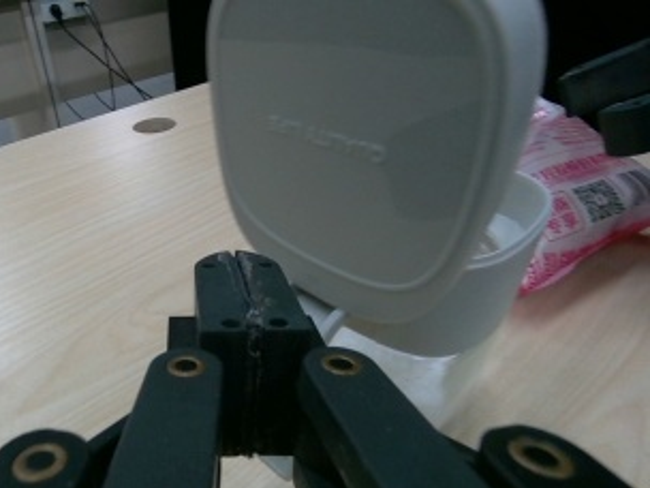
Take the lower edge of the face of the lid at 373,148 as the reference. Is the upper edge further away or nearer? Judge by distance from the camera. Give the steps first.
Normal (right, down, forward): (-0.58, 0.42, -0.69)
Result: nearer
